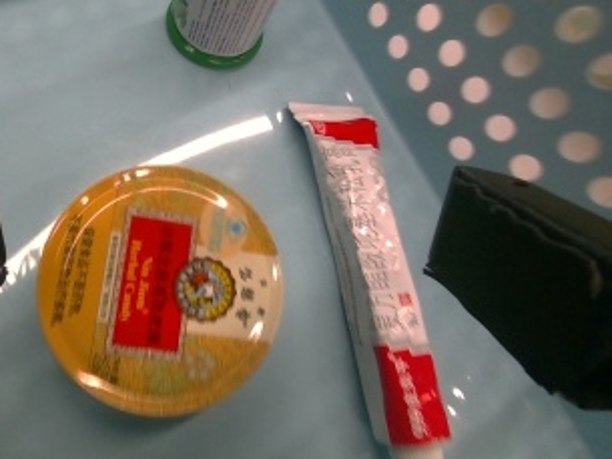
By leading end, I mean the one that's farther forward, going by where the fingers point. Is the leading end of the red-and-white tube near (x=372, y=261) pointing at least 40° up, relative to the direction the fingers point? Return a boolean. true
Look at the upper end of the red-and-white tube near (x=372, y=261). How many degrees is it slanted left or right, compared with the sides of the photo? left by 14°
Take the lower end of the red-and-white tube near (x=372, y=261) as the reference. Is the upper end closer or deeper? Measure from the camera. deeper
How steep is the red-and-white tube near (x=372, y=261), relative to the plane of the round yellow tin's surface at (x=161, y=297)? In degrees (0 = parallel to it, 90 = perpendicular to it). 6°
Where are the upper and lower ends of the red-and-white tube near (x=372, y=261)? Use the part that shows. (x=329, y=90) and (x=419, y=458)
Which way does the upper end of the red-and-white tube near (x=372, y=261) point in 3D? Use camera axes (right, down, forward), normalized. x=-0.19, y=-0.95, z=0.24
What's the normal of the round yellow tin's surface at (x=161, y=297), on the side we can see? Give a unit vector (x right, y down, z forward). x=0.41, y=-0.19, z=-0.89
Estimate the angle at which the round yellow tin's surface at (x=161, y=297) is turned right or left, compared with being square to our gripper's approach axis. right by 11°
